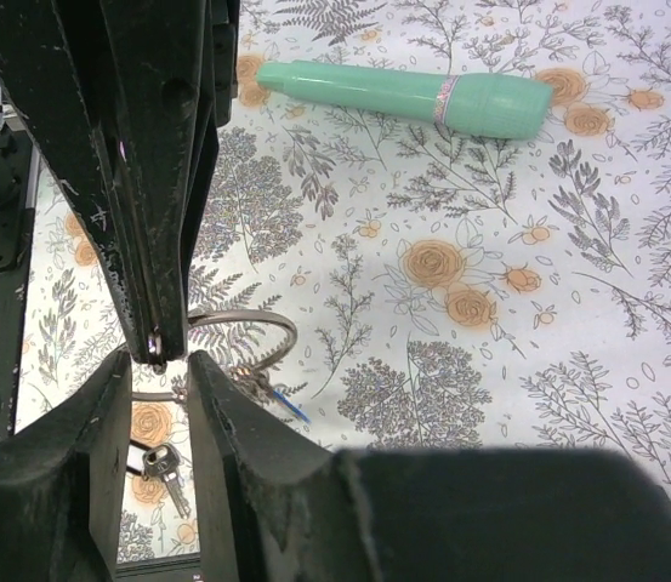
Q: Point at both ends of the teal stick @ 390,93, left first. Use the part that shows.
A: 256,73 and 547,115
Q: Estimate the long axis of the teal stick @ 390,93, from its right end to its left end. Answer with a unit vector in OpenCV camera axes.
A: x=-0.88, y=-0.36, z=0.32
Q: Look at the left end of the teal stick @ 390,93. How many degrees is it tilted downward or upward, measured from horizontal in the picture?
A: Upward by 8°
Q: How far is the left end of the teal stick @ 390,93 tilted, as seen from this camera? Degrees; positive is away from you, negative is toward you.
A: 21
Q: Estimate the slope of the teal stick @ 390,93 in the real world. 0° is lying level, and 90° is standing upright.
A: 5°
